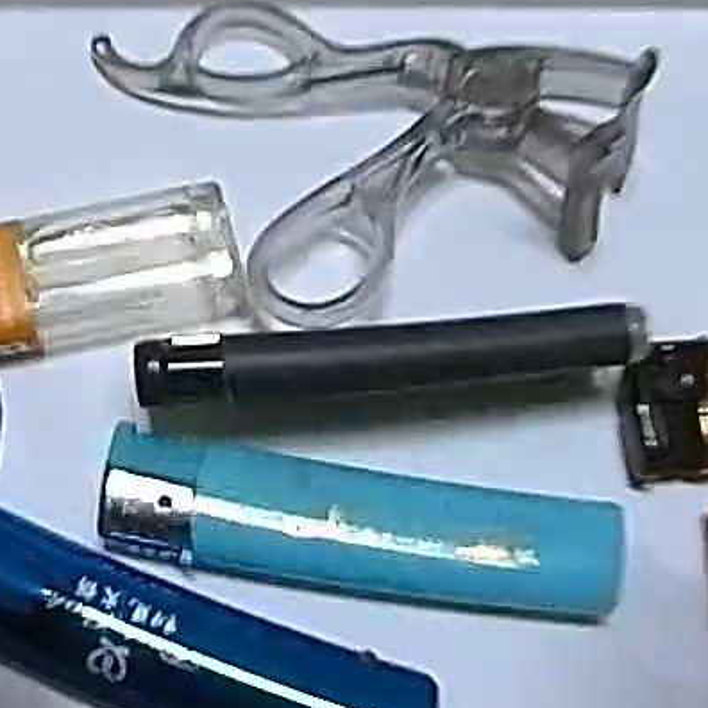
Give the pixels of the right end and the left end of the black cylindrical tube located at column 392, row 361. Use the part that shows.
column 649, row 329 and column 134, row 379

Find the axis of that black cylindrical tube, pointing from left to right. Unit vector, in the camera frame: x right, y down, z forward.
(0.99, -0.09, 0.10)

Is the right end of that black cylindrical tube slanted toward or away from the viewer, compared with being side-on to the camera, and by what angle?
8° away

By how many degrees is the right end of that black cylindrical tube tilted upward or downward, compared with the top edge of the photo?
6° up

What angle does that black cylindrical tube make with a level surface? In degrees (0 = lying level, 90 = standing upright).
2°

